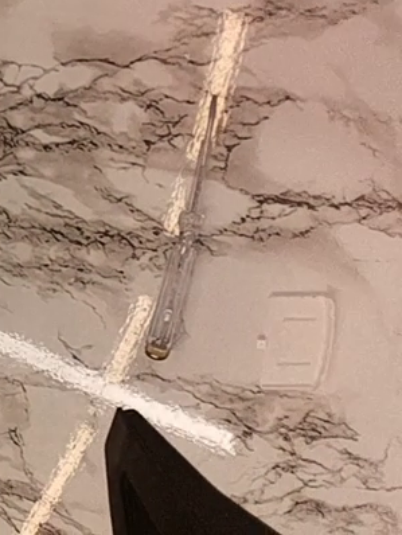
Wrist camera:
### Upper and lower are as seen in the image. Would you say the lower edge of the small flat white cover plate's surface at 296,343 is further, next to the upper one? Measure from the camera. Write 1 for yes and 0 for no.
1

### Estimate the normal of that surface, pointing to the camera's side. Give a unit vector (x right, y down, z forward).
(0.01, 0.17, -0.99)

